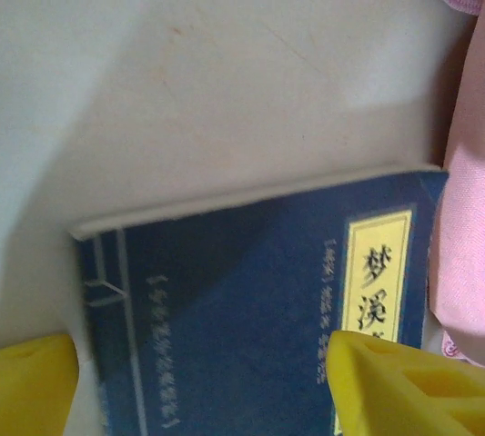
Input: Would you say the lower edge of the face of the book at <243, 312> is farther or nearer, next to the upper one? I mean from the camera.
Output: Farther
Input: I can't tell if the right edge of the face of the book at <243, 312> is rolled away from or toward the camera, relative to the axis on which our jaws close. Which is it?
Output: Away from the camera
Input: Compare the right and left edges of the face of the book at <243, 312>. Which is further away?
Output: The right edge
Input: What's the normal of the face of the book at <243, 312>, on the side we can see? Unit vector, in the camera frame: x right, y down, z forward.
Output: x=0.56, y=0.22, z=-0.80
